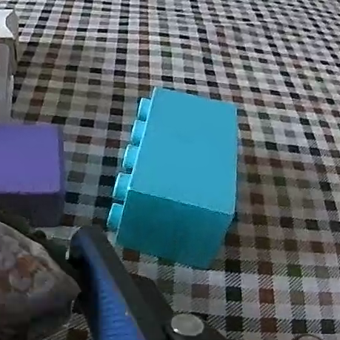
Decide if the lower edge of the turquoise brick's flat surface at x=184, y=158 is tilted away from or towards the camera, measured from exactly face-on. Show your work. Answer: Normal (right, down, forward): (0.20, -0.70, -0.68)
Result: Towards the camera
